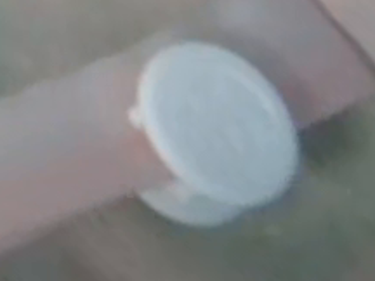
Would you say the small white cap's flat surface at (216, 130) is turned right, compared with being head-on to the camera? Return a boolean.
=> true
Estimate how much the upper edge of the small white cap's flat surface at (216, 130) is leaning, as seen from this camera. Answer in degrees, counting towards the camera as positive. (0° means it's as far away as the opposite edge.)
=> -5
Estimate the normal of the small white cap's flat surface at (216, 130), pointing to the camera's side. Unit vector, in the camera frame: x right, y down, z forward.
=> [0.47, -0.06, -0.88]
